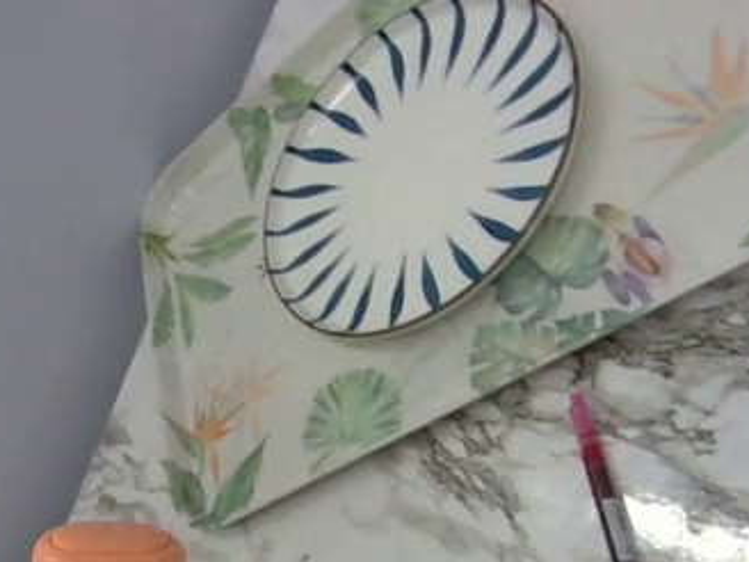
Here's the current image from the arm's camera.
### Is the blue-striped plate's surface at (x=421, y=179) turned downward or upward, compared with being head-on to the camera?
Up

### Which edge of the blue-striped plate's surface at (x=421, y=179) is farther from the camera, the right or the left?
Left

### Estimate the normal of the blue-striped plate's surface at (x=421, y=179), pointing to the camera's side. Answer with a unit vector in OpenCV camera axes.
(-0.58, -0.38, -0.72)

